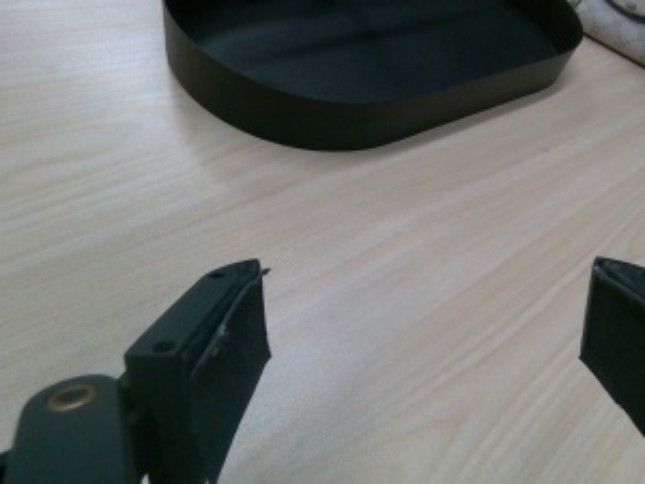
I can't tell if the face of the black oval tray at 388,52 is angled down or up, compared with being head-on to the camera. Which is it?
up
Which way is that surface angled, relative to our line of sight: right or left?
right
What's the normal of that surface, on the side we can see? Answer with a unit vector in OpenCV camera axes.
[0.18, -0.57, -0.80]
